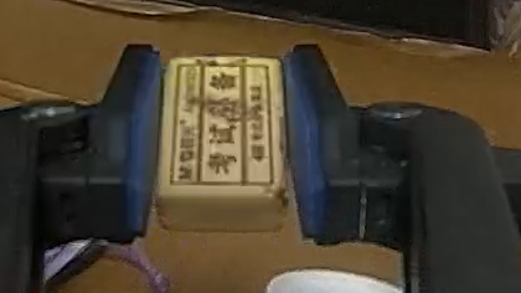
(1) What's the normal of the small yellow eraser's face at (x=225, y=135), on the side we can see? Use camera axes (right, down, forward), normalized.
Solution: (0.10, -0.37, -0.92)
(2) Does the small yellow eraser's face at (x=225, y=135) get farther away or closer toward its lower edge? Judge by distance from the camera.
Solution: Closer.
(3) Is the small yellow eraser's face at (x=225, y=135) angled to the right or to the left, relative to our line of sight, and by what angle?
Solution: To the right by 4°.
